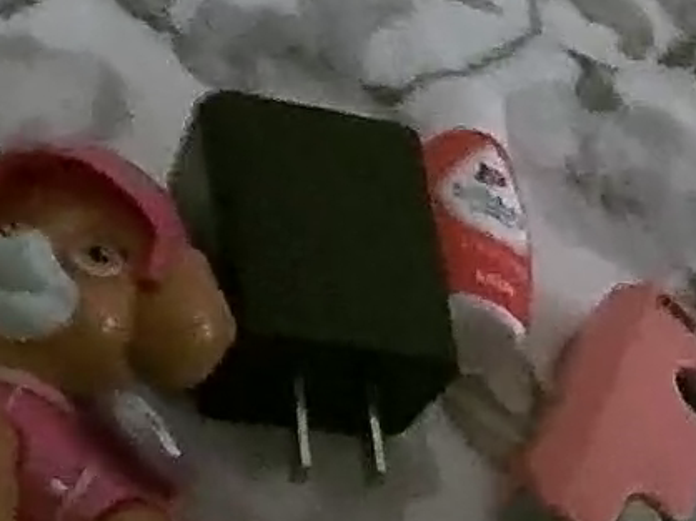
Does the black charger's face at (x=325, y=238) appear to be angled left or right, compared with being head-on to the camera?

right

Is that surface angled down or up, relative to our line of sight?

up

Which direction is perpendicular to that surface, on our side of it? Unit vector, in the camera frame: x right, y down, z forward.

(0.39, -0.53, -0.75)

